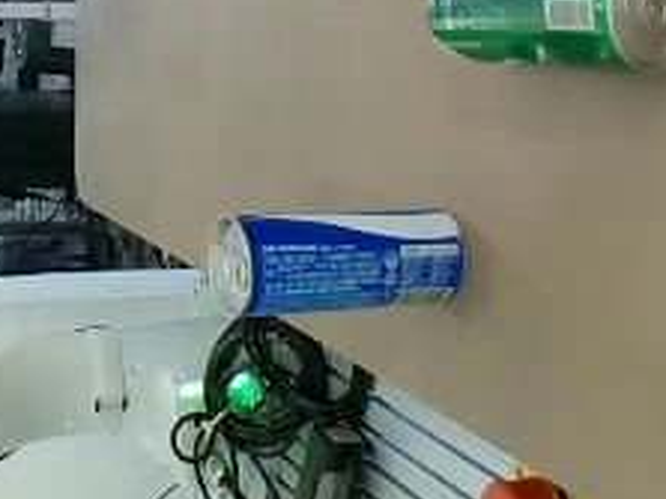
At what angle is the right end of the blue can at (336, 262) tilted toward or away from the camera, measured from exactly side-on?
away by 24 degrees
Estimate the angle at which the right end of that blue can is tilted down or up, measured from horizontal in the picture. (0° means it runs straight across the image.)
up by 1 degree
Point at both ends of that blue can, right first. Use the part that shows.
(465, 259) and (207, 265)
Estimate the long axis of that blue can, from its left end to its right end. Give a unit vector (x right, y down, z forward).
x=0.92, y=-0.02, z=0.40
